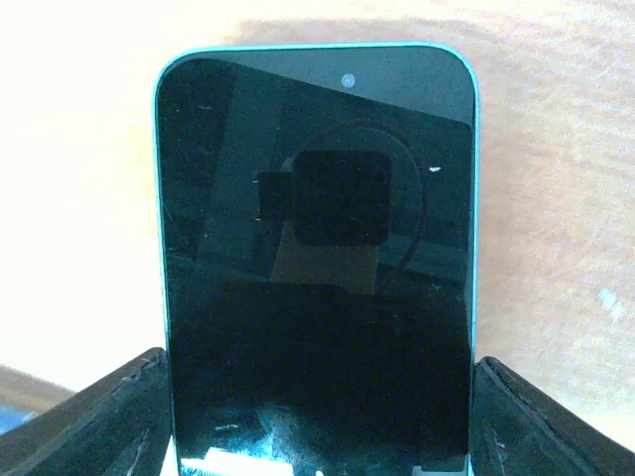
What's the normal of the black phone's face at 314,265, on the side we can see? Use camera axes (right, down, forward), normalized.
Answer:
(-0.03, 0.10, -0.99)
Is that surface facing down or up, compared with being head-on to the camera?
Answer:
Down
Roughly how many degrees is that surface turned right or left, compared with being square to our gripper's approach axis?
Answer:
1 degree left
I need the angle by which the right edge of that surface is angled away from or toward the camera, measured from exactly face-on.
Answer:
2 degrees toward
